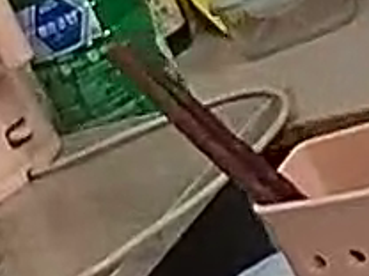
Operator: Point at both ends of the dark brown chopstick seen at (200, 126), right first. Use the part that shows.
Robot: (295, 208) and (109, 42)
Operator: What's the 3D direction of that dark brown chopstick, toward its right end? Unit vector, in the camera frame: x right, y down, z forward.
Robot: (0.75, 0.65, 0.12)
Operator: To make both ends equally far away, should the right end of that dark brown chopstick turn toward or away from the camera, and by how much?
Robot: Turn it toward the camera by 7°
